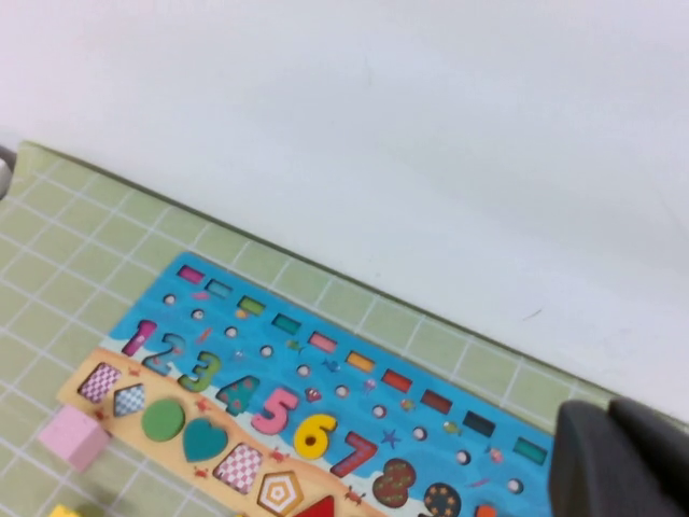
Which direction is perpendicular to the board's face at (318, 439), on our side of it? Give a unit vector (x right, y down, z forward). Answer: x=0.02, y=-0.57, z=-0.82
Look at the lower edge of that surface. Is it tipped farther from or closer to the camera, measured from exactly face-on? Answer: Closer.
